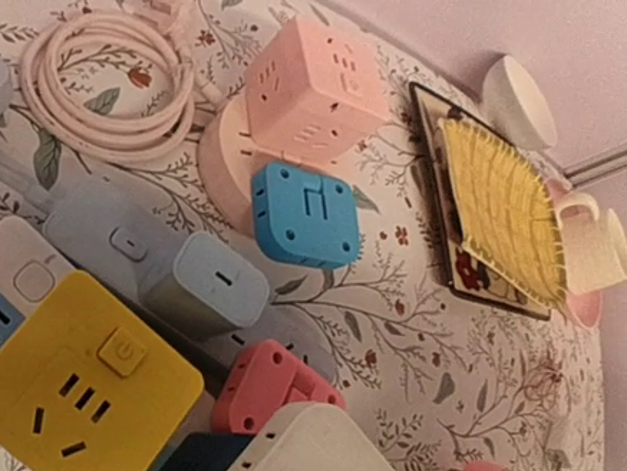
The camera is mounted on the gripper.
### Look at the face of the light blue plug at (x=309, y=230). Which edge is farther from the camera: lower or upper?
Upper

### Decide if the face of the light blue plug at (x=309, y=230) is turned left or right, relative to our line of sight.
Right

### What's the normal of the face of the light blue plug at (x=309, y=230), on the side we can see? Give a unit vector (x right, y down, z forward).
(0.63, -0.32, -0.71)

